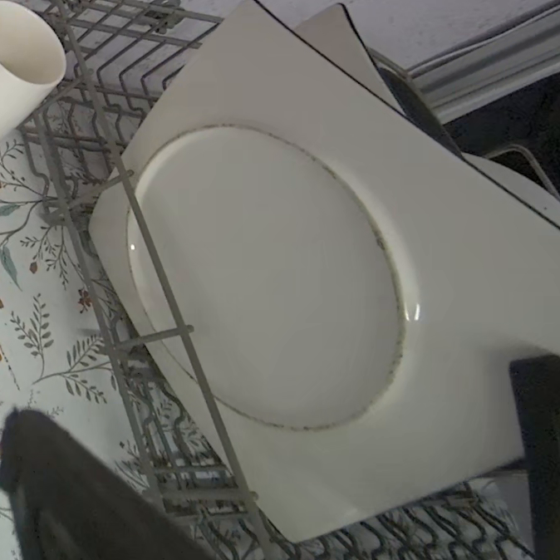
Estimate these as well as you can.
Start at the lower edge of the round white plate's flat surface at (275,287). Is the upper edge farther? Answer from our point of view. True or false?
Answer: false
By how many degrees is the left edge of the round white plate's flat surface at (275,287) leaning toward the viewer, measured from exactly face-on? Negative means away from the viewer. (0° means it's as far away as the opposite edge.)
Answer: -24
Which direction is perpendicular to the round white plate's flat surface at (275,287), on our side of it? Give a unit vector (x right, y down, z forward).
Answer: x=-0.39, y=0.18, z=-0.90
